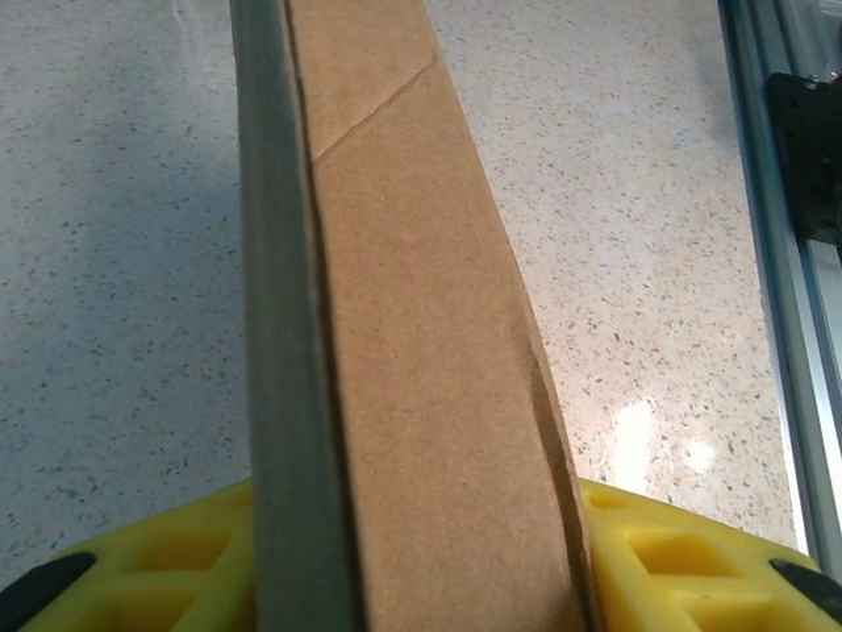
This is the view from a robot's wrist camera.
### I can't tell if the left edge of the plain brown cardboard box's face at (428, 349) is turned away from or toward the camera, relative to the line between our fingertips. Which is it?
toward the camera

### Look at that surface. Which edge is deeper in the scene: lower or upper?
the upper edge

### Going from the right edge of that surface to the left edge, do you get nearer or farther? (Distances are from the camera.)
nearer

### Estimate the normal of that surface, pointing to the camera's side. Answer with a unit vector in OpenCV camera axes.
(0.32, -0.45, -0.83)

